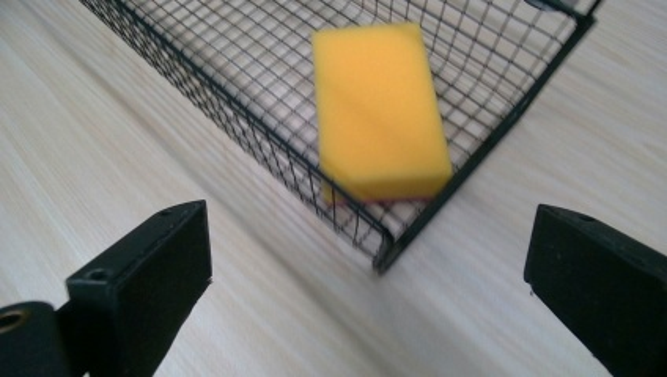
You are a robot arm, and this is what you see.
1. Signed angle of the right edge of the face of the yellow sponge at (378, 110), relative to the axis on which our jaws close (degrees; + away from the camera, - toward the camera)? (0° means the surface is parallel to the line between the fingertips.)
-3
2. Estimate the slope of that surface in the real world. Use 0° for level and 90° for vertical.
1 degree.
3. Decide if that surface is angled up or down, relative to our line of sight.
Up.
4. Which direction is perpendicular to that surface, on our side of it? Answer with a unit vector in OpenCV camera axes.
(-0.04, -0.38, -0.92)
